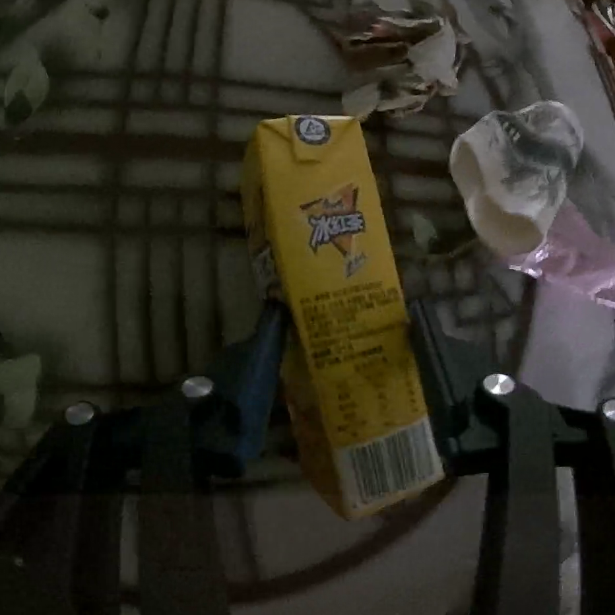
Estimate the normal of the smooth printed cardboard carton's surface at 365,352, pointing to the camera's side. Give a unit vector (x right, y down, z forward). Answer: [0.26, -0.05, -0.97]
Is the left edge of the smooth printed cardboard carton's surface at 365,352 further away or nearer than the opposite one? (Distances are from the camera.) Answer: Nearer
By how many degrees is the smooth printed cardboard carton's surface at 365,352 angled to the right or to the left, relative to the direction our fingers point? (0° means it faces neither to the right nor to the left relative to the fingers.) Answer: To the right by 23 degrees
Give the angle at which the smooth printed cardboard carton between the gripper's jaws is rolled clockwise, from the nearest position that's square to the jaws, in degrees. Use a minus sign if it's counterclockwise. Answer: -14
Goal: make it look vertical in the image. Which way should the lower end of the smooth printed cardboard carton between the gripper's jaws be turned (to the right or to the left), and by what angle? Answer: Turn it to the left by 13 degrees
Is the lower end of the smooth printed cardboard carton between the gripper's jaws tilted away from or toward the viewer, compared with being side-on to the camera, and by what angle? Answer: Away from the viewer by 3 degrees
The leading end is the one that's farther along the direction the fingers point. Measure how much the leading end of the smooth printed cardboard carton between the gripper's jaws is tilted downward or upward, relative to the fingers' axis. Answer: Upward by 62 degrees
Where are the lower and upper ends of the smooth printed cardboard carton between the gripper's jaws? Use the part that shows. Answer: 386,512 and 297,113
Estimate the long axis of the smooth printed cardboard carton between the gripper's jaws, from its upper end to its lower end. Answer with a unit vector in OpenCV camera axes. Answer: [0.20, 0.98, 0.00]
